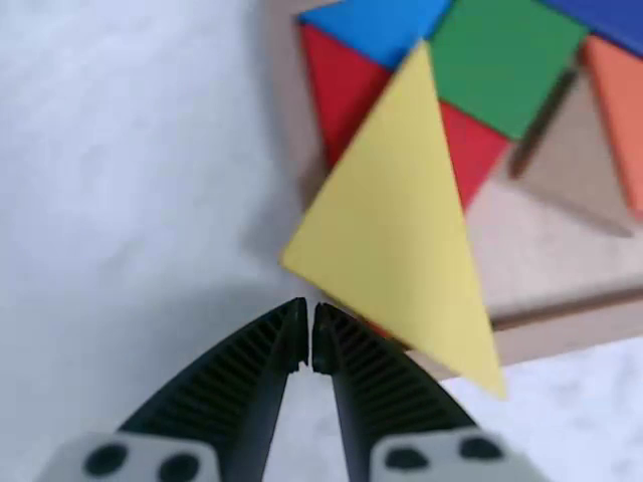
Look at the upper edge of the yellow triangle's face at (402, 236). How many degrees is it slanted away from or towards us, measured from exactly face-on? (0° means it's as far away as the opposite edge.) 1 degree away from us
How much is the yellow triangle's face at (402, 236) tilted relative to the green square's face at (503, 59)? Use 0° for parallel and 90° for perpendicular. 6 degrees
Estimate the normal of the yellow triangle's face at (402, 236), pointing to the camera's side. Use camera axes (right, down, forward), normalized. (-0.03, -0.01, -1.00)
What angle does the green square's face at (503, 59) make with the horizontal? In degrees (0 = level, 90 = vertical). 3 degrees
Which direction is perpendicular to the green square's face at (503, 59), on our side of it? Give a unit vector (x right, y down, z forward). (-0.13, -0.01, -0.99)
